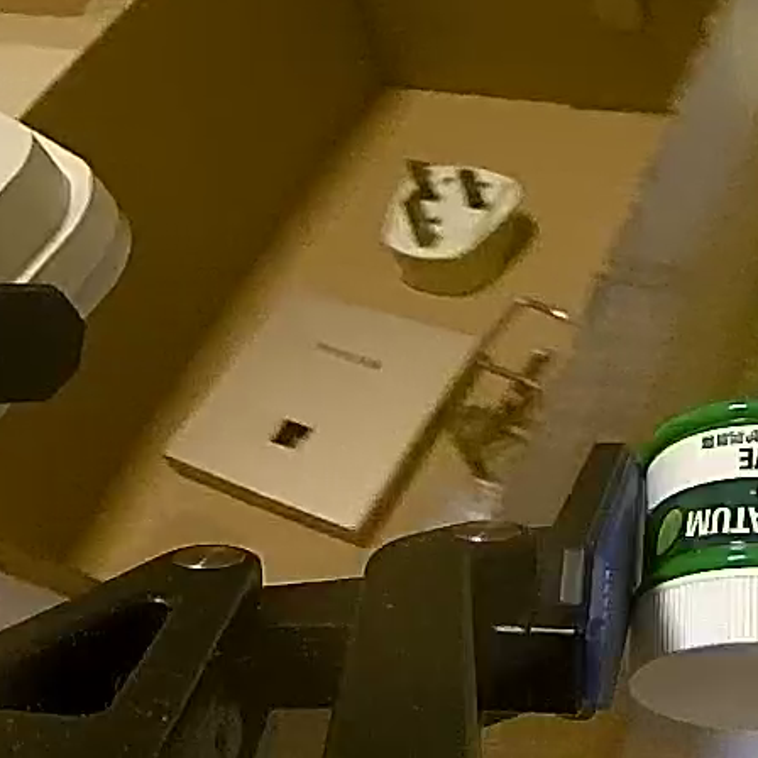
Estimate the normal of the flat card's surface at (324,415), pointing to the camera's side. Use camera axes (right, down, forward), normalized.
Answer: x=-0.28, y=-0.64, z=-0.71
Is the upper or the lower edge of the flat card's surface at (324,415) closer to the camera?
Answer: the lower edge
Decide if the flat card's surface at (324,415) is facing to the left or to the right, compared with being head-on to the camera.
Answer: to the left
